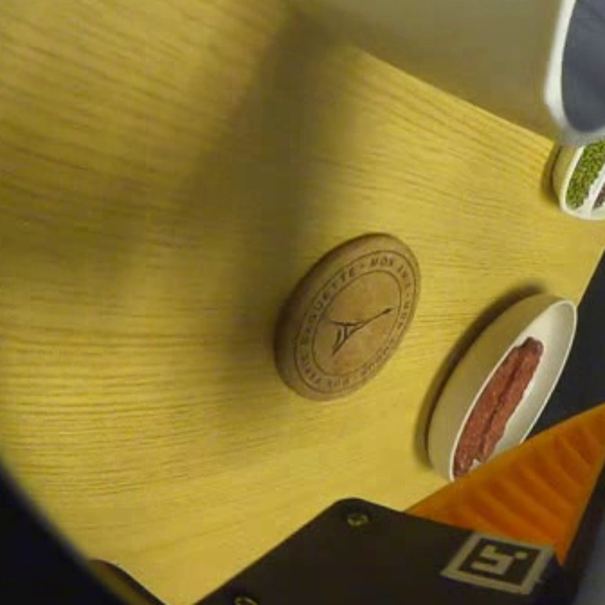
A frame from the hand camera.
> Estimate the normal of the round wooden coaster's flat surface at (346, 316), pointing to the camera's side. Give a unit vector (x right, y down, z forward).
x=0.63, y=0.47, z=-0.62
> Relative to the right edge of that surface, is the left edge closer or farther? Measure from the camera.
Closer.
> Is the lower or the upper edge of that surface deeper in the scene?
Lower.
